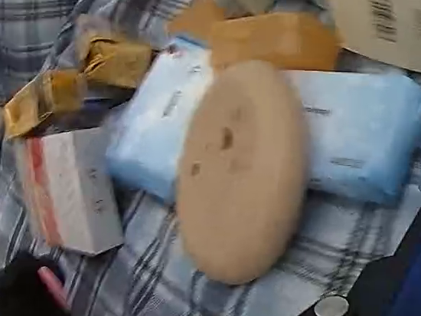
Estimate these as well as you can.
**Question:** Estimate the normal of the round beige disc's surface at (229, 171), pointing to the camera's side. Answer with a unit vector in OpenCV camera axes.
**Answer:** (-0.86, -0.22, -0.47)

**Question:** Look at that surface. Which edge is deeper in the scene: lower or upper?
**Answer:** The upper edge.

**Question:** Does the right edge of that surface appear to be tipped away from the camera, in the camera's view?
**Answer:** Nope.

